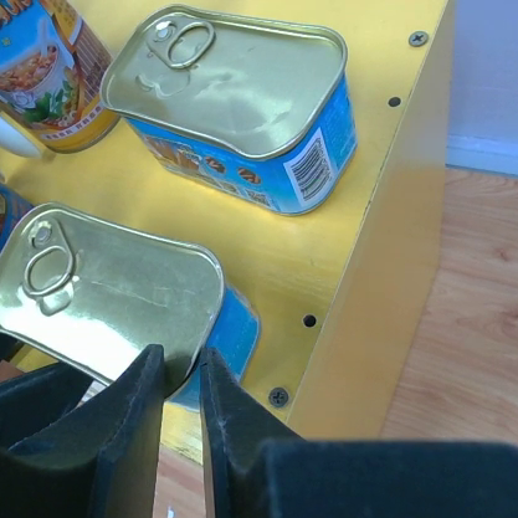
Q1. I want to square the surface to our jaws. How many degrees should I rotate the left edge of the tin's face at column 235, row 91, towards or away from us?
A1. Turn it 22 degrees towards us.

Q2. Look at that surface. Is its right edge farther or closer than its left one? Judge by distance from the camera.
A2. Closer.

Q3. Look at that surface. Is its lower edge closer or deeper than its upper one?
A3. Closer.

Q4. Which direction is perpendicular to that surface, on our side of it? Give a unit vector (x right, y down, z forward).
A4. x=-0.28, y=-0.42, z=-0.87

